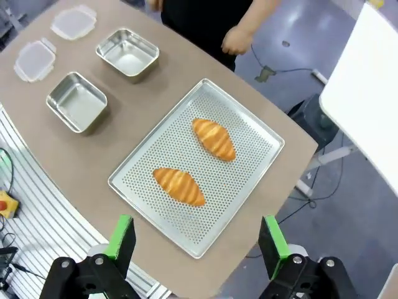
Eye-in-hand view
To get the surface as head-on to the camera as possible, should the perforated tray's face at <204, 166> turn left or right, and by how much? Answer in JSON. {"turn": "left", "degrees": 7}
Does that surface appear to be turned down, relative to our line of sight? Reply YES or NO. NO
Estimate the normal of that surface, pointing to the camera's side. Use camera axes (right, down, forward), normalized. [0.10, -0.26, -0.96]
